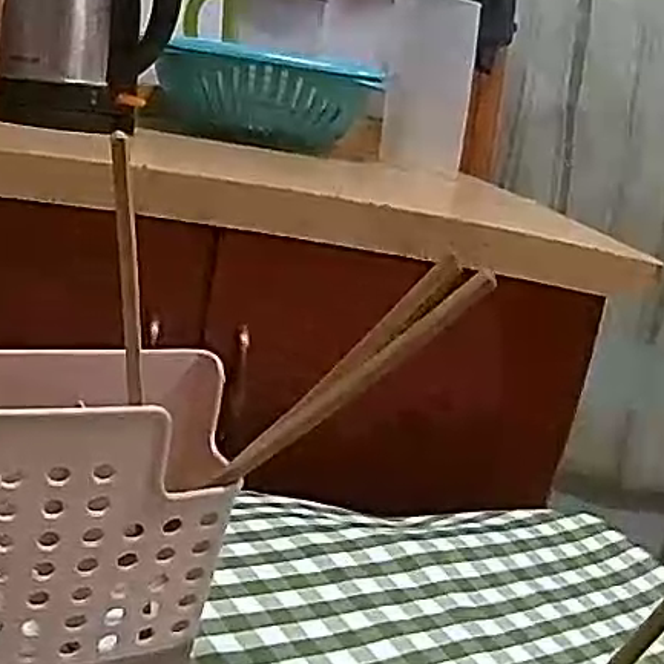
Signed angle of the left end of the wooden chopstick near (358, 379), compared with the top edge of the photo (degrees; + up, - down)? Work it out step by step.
Ends: left (217, 479); right (494, 275)
Result: -36
